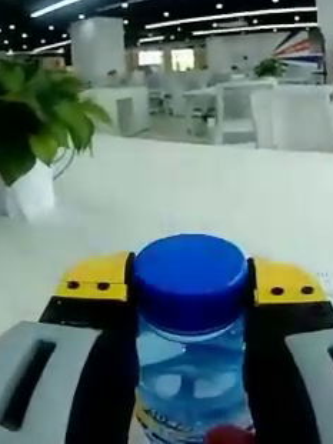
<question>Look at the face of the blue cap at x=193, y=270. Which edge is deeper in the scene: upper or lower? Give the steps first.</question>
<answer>Normal (right, down, forward): x=-0.04, y=-0.80, z=-0.60
Result: the upper edge</answer>
